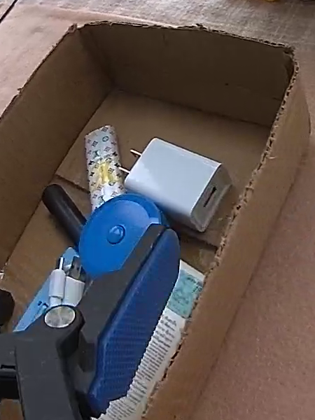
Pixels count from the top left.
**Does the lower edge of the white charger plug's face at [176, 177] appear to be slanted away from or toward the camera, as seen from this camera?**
toward

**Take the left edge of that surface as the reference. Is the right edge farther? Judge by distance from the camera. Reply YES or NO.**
NO

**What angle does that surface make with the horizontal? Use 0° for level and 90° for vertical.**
1°

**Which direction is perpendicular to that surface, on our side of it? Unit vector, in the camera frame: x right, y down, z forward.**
[-0.39, -0.42, -0.82]

